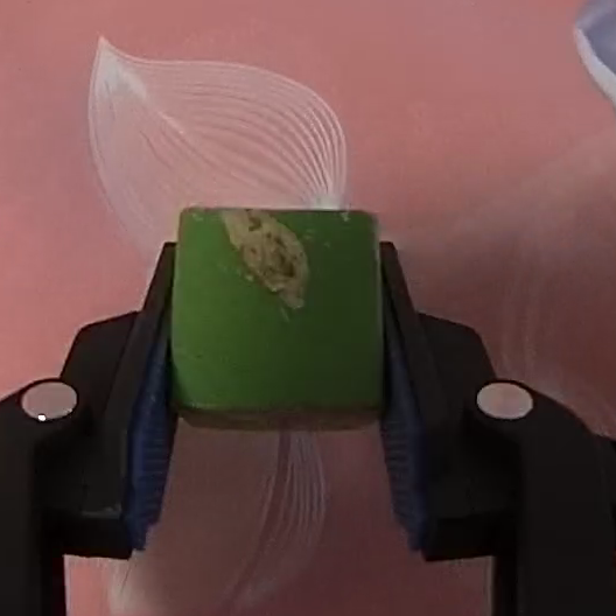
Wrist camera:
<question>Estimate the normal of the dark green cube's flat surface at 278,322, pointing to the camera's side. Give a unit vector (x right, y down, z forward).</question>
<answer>[0.05, -0.23, -0.97]</answer>
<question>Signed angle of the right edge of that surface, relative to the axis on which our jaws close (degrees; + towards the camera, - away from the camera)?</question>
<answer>0</answer>
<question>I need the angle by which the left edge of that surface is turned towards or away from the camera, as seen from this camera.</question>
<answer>0°.</answer>
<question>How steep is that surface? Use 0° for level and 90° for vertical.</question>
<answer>9°.</answer>
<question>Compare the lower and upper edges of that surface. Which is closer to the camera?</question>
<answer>The lower edge.</answer>
